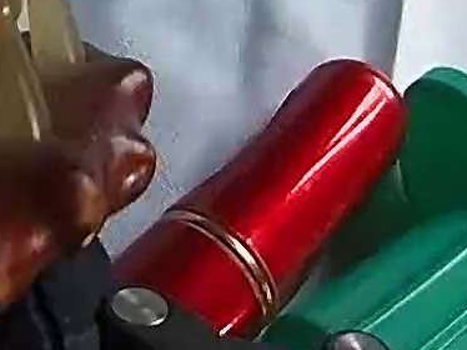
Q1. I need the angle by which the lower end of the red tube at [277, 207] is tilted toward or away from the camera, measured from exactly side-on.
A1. toward the camera by 36 degrees

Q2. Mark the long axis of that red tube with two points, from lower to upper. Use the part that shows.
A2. [156, 326] and [386, 76]

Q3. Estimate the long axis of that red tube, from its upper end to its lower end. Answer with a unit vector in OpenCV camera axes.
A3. [-0.60, 0.57, -0.55]

